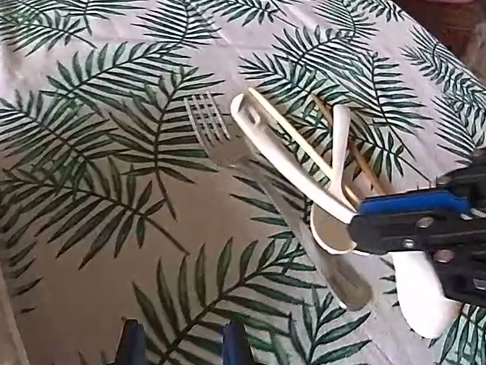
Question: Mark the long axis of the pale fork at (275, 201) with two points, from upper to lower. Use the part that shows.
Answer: (182, 99) and (364, 307)

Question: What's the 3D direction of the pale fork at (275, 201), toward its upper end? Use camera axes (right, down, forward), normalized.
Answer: x=-0.60, y=-0.69, z=0.40

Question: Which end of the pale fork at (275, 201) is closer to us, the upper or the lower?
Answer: lower

